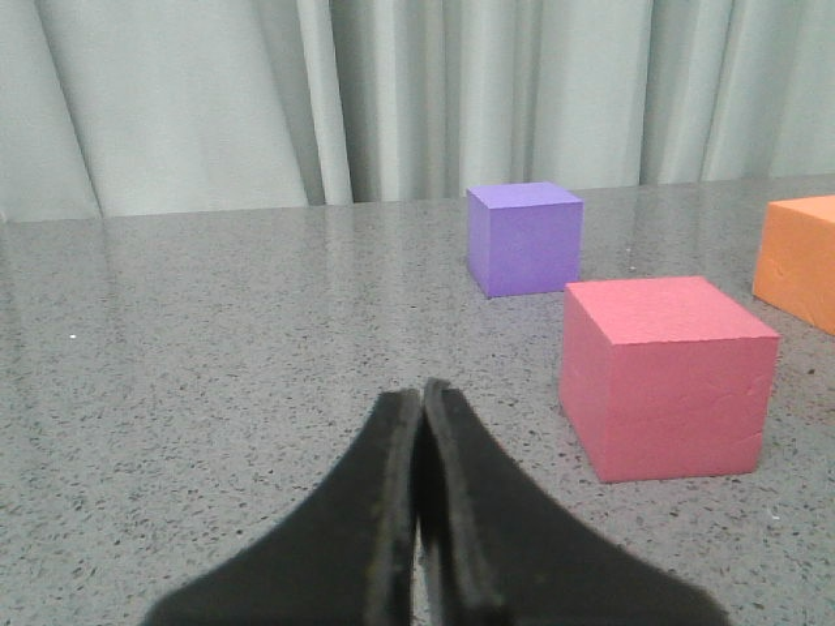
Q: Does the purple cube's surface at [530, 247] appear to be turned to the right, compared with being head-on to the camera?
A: Yes.
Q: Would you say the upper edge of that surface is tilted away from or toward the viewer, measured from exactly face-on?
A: Toward.
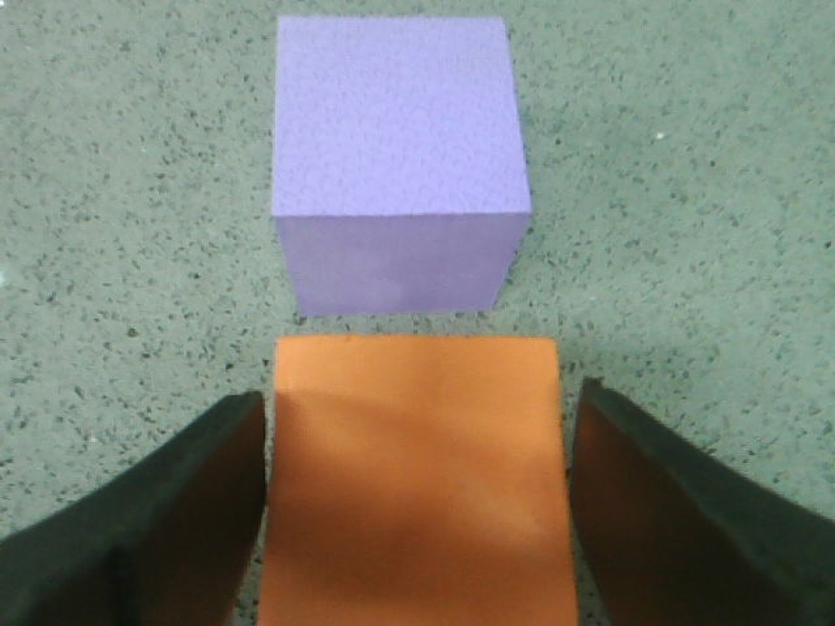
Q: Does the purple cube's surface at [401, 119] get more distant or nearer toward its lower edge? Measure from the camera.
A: Nearer.
